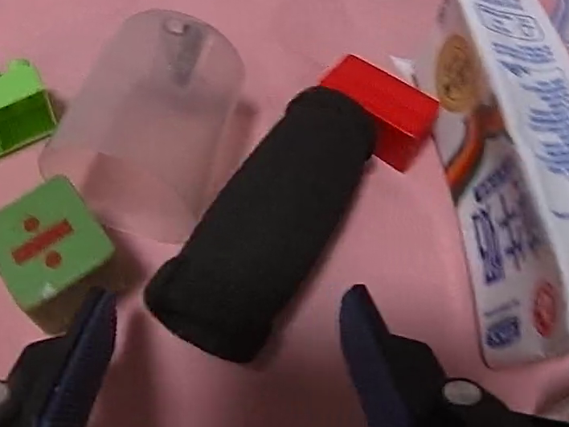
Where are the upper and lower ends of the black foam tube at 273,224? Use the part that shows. 349,97 and 194,348
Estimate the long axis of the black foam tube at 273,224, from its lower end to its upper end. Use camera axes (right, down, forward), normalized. (0.47, -0.77, 0.43)
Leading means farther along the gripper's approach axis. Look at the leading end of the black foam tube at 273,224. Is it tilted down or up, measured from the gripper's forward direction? up
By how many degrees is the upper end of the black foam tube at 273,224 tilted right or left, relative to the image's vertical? 32° right
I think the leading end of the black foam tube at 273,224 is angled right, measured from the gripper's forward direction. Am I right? yes
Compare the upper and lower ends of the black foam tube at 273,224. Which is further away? the upper end
